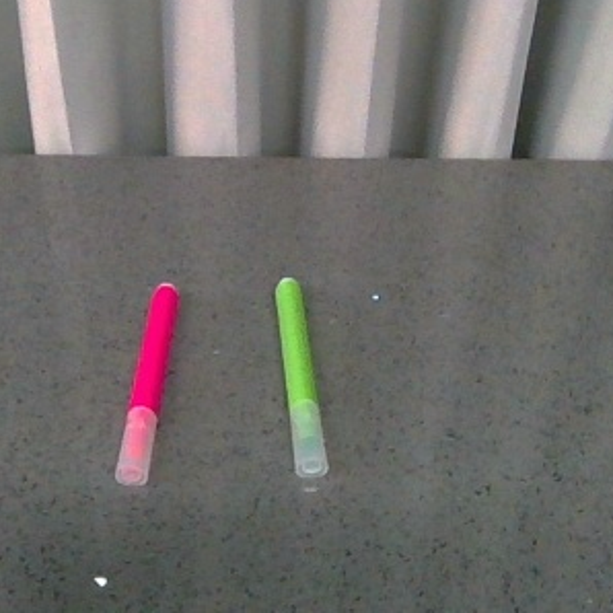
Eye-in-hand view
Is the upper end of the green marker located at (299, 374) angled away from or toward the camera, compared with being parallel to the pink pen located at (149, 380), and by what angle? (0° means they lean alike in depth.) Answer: 0 degrees
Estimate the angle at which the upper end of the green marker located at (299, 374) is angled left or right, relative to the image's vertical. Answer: left by 7 degrees
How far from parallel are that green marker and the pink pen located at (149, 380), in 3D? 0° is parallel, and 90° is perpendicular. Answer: 5 degrees
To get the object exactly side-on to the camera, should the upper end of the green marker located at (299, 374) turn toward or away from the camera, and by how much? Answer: turn it toward the camera by 44 degrees
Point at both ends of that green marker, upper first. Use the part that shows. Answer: (287, 278) and (311, 476)
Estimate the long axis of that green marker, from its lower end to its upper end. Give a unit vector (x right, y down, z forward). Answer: [-0.09, -0.67, 0.74]
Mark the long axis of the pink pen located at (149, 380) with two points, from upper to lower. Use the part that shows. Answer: (168, 282) and (130, 485)
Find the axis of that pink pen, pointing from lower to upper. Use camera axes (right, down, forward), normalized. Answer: [-0.01, -0.68, 0.74]
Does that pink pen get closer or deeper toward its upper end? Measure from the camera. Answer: deeper
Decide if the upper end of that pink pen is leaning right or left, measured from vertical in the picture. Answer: right
